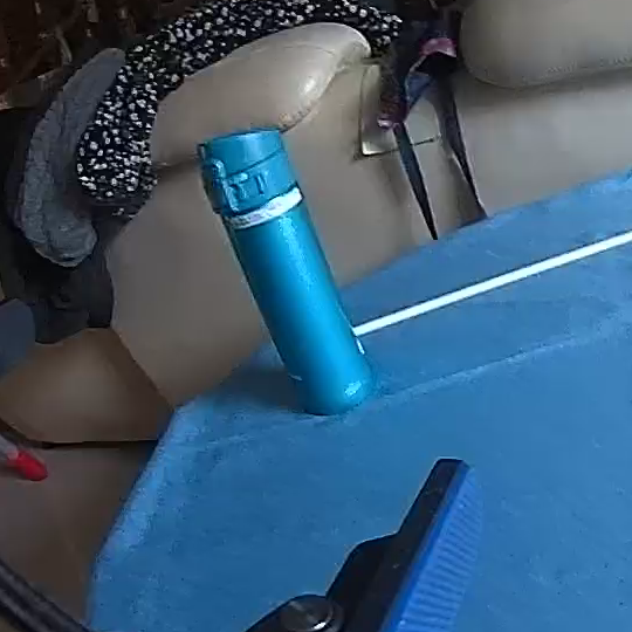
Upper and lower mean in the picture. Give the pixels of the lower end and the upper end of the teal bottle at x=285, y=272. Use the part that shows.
x=342, y=413 and x=237, y=128
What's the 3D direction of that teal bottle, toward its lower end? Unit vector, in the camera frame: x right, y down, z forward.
[0.33, 0.84, 0.43]
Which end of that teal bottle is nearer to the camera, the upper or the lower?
The upper end
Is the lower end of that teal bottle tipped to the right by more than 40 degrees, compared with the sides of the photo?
No
